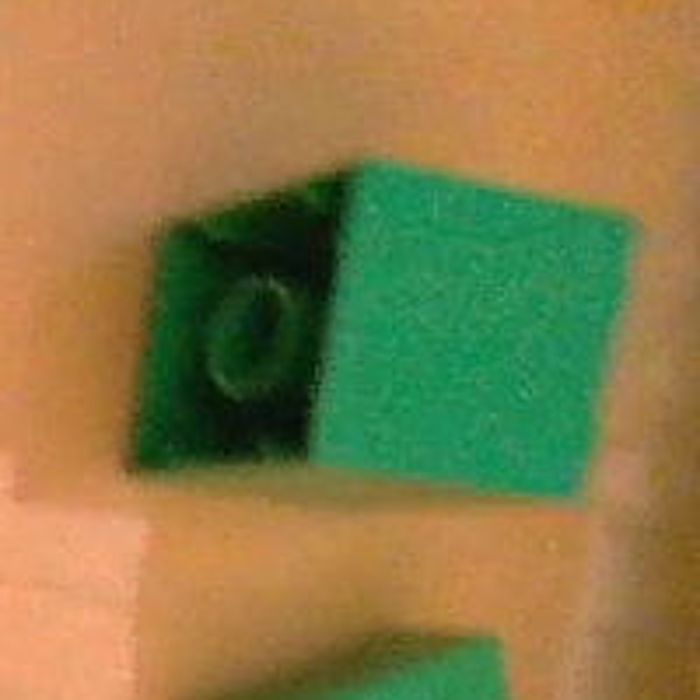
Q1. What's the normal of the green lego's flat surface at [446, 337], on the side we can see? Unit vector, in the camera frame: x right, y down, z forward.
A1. x=0.68, y=-0.10, z=-0.73

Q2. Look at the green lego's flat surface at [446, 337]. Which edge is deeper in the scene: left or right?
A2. the right edge

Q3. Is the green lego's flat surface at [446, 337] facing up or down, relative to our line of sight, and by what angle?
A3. up by 8°

